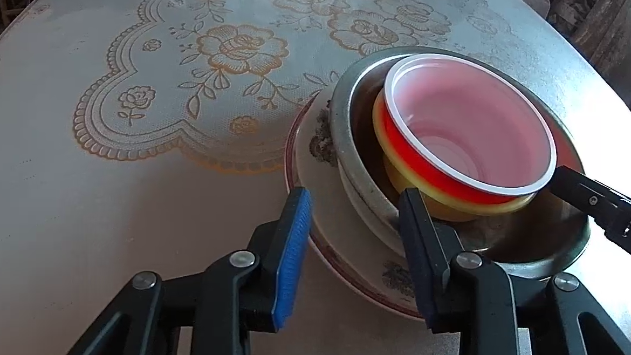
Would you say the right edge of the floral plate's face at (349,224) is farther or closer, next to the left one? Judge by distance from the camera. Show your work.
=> Normal (right, down, forward): x=0.17, y=-0.58, z=-0.80
Result: Farther
